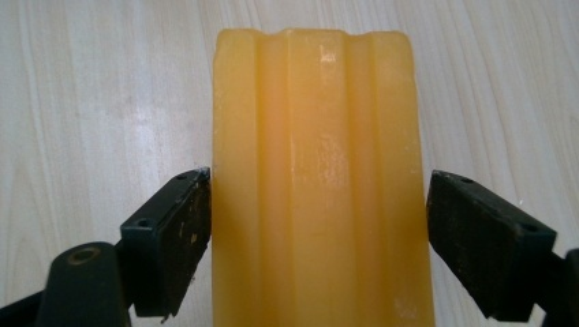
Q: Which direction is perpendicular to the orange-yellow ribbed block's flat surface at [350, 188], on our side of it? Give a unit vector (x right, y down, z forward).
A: (0.06, -0.09, -0.99)
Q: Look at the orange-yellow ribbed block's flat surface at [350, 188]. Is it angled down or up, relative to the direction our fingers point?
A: up
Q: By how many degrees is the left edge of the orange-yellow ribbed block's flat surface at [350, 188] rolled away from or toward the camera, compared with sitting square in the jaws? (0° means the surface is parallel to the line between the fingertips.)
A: toward by 3 deg
